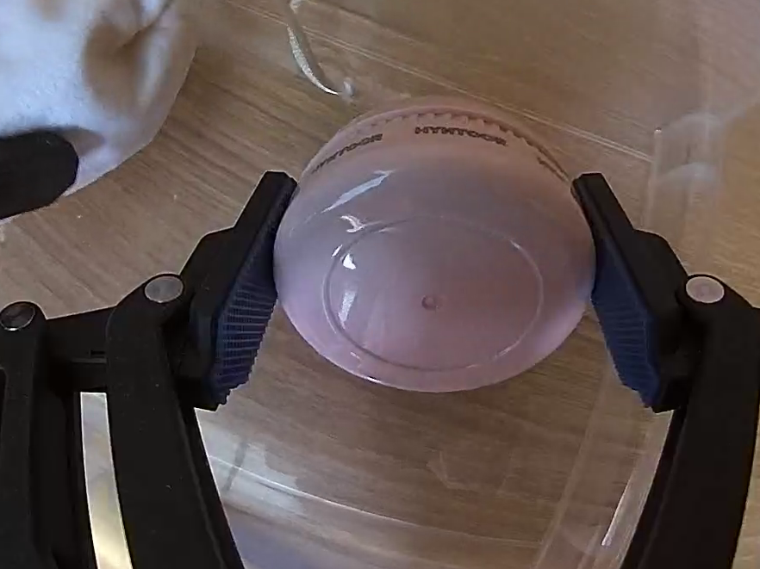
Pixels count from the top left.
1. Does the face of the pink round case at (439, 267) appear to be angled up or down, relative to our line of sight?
down
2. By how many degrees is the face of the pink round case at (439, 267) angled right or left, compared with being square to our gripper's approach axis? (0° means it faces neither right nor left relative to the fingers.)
0°
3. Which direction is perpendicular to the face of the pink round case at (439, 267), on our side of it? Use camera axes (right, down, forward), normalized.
[-0.08, 0.60, -0.80]
